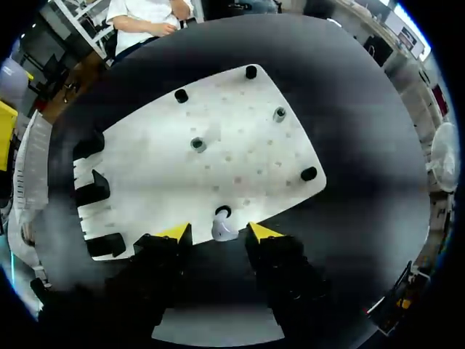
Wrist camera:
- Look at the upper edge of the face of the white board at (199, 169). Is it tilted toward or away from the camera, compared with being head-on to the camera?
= Away from the camera
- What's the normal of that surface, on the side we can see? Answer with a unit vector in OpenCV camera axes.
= (-0.02, -0.15, -0.99)
